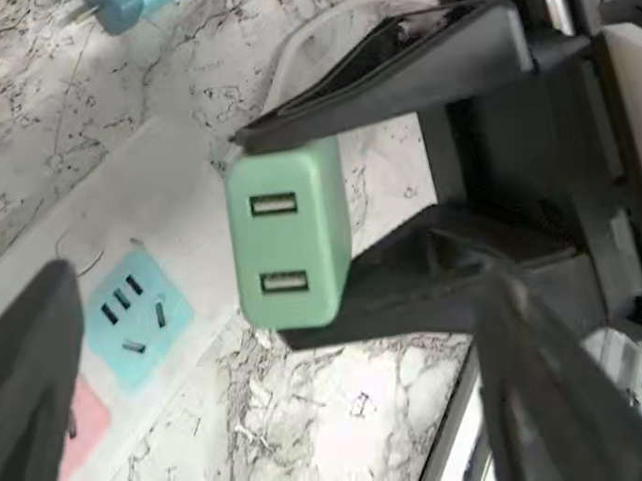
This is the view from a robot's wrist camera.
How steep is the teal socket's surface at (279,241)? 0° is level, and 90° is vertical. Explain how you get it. Normal (right, down, forward): x=-0.10, y=0.35, z=-0.93
Up: x=0.42, y=-0.23, z=-0.88
Result: 46°.
